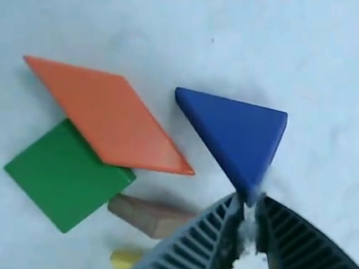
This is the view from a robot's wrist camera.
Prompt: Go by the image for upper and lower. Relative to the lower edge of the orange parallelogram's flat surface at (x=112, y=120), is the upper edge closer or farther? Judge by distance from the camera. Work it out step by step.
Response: Normal (right, down, forward): (0.16, -0.11, -0.98)
Result: farther

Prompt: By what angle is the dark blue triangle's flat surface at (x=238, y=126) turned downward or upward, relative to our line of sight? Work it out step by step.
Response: Normal (right, down, forward): (0.00, -0.67, -0.75)
Result: up by 43 deg

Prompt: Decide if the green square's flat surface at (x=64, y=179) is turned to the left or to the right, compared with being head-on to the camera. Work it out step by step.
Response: Normal (right, down, forward): (-0.16, 0.14, -0.98)
Result: left

